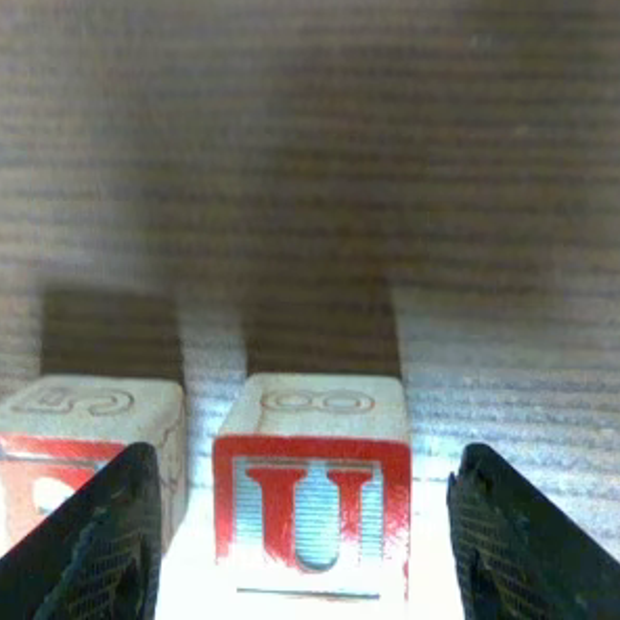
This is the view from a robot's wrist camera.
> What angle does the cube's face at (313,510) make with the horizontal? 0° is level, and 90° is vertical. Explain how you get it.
Normal (right, down, forward): x=-0.02, y=0.07, z=-1.00
Up: x=-0.08, y=0.21, z=-0.97
Result: 9 degrees.
